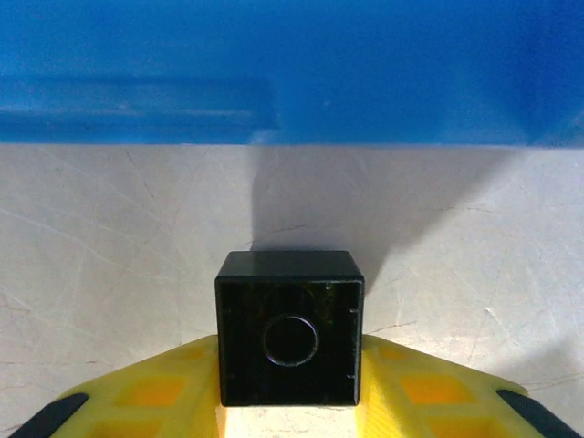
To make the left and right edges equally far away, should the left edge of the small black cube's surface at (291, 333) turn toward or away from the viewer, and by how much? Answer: 0 degrees
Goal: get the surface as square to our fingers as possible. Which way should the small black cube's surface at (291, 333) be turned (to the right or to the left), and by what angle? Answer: turn it right by 1 degree
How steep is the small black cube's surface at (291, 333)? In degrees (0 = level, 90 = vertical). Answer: 5 degrees
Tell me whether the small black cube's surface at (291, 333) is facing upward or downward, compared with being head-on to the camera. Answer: down
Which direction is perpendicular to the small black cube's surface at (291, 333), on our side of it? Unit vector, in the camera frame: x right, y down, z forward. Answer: (0.00, 0.13, -0.99)
